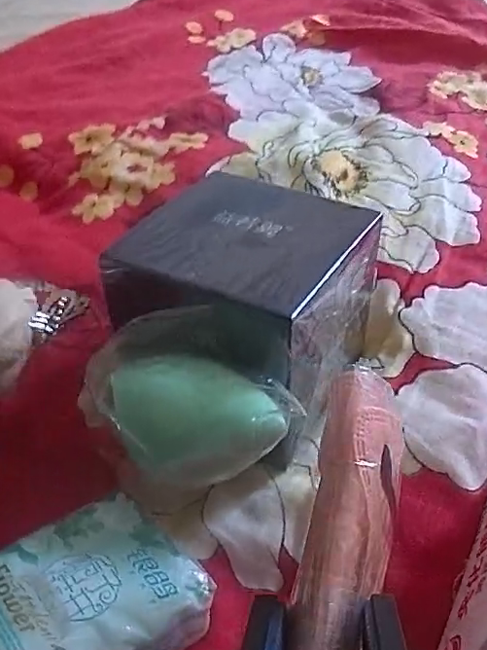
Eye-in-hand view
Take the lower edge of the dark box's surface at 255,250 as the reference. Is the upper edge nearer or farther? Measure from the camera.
Farther.

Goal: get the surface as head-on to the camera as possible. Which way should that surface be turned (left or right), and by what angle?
Turn it right by 2 deg.

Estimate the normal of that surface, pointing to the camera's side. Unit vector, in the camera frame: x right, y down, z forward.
[-0.04, -0.76, -0.65]

